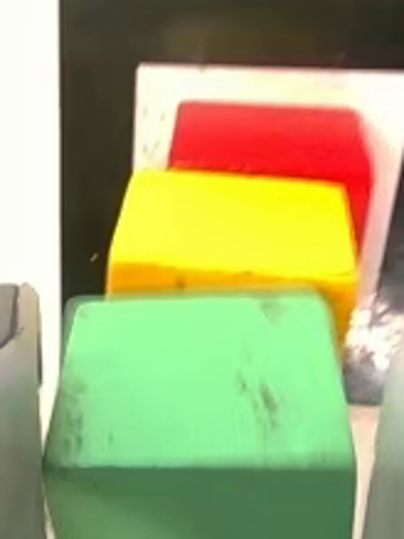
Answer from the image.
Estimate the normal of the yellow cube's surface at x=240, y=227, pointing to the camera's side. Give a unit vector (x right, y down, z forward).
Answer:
x=0.07, y=-0.88, z=-0.46
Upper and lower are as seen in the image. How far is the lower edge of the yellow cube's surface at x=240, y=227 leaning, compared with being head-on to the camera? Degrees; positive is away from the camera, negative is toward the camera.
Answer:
-65
